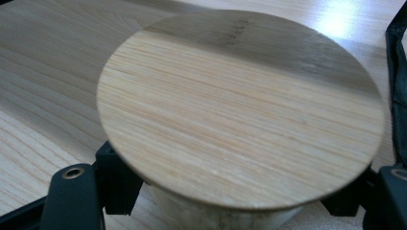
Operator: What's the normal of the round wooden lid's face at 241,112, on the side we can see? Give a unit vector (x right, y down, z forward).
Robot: [0.01, -0.61, -0.79]
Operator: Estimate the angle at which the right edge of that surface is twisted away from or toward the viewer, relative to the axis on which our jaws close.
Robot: 0°
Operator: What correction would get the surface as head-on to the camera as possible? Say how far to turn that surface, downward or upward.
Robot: turn it downward by 39°
